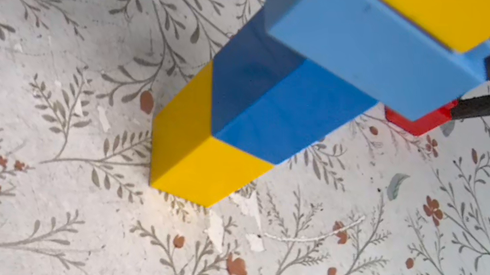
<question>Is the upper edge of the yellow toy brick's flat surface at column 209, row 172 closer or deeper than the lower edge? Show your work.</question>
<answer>Normal (right, down, forward): x=0.06, y=0.78, z=-0.63
Result: closer</answer>
